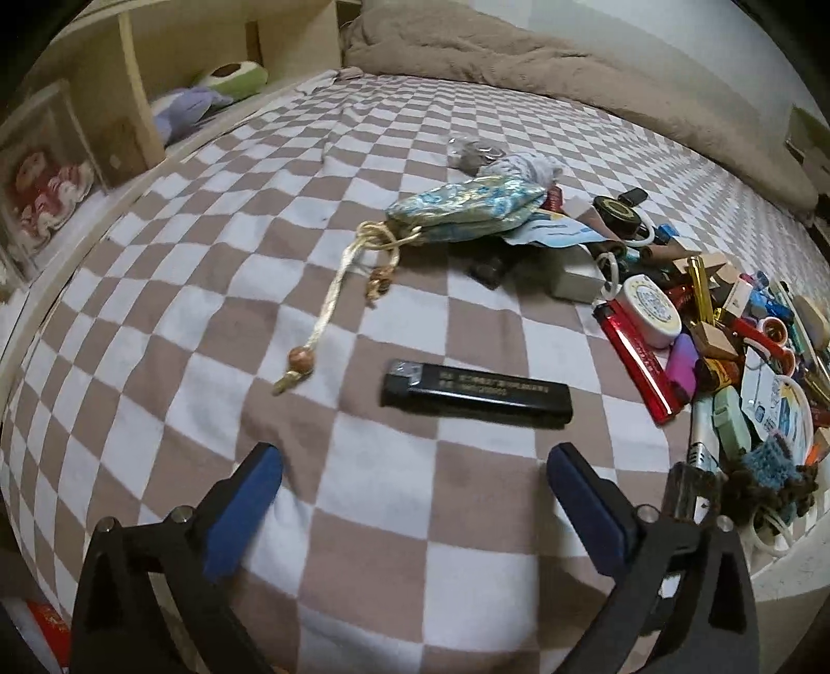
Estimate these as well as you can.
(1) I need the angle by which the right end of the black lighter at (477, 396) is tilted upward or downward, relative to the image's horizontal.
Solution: downward by 9°
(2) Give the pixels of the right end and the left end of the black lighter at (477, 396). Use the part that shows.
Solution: (573, 409) and (381, 380)
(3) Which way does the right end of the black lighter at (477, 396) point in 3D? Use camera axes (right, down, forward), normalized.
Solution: x=0.99, y=0.16, z=-0.01
